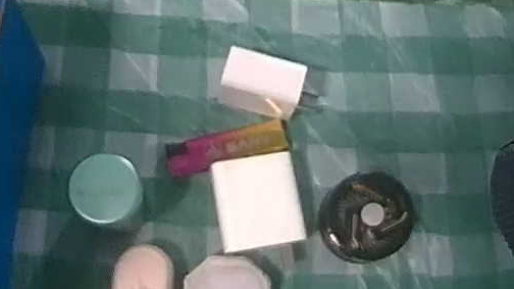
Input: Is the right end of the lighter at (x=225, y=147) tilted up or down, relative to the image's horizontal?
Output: Up.
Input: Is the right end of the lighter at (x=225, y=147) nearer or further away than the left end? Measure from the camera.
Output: Further away.
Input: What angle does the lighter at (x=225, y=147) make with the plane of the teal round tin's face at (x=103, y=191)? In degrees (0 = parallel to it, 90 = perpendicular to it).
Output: 1°.
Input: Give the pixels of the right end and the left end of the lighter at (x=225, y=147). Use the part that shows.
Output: (x=286, y=130) and (x=164, y=163)
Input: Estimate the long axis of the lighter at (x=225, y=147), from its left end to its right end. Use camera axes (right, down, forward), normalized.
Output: x=0.94, y=-0.26, z=0.20
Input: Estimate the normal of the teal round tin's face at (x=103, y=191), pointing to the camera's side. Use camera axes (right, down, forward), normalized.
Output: x=0.09, y=-0.29, z=-0.95
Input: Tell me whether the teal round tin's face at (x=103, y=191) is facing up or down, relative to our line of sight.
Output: Up.
